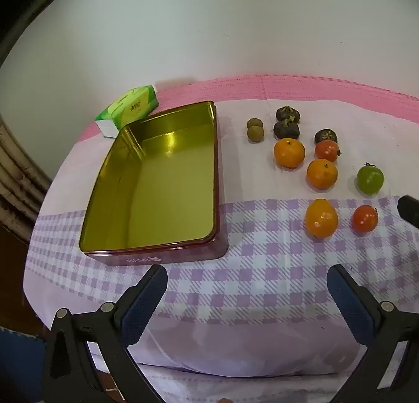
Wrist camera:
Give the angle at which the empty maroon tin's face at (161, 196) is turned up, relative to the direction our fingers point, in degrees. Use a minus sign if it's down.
44
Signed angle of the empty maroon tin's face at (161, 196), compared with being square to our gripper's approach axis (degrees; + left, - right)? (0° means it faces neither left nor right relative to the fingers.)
7
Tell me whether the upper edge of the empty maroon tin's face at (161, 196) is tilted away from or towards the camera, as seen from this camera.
Away
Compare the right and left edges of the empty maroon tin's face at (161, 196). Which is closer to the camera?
Right
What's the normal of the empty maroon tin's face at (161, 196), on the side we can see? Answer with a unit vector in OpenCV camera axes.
(-0.23, -0.52, -0.82)
